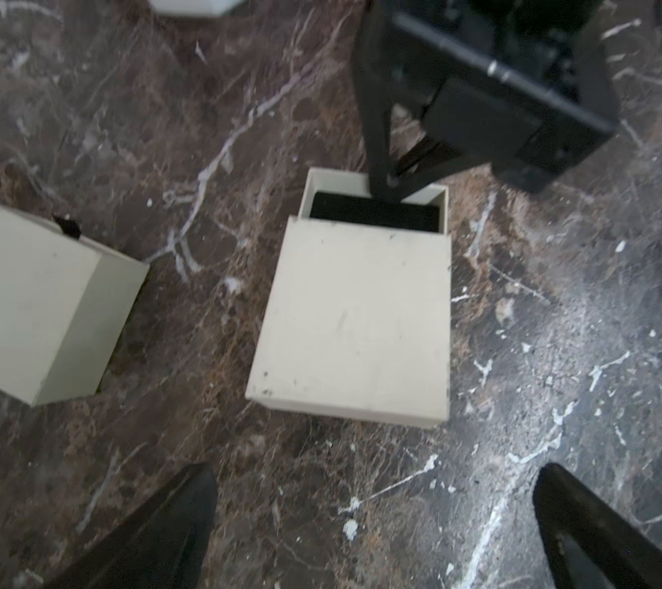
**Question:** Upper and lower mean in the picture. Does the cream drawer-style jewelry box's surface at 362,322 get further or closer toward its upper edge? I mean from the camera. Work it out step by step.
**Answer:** Normal (right, down, forward): (-0.10, -0.39, -0.92)
Result: further

